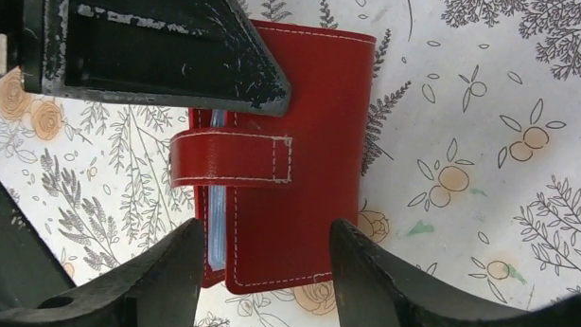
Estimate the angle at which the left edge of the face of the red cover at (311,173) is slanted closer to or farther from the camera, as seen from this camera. closer by 28°
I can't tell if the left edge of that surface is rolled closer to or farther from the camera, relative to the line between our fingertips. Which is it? closer
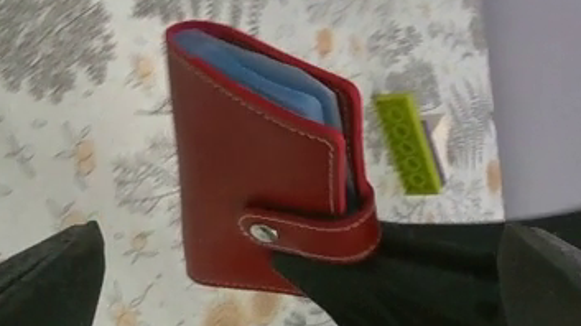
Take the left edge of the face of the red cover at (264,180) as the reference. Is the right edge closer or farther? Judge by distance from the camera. closer
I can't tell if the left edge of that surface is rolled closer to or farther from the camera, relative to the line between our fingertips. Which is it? farther
